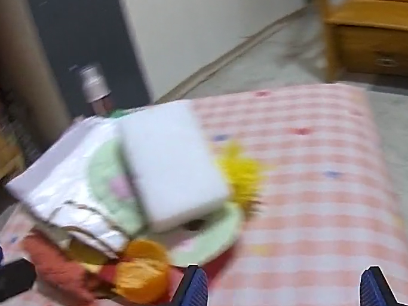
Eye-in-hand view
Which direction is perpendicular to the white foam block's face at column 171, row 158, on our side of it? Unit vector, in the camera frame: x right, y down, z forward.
(0.15, -0.46, -0.87)
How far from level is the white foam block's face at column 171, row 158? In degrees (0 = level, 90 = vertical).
38 deg
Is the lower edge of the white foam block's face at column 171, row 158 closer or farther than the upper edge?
closer
